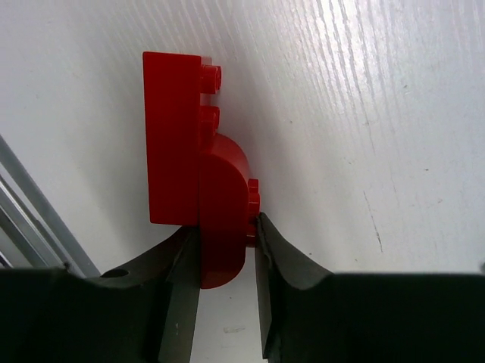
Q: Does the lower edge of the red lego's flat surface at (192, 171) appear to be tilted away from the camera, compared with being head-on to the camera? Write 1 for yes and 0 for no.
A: 1
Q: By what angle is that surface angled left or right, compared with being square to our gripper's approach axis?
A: 2° right
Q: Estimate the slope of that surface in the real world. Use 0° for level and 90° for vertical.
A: 6°
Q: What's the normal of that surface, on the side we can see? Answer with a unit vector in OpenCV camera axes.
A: x=0.03, y=0.35, z=-0.93
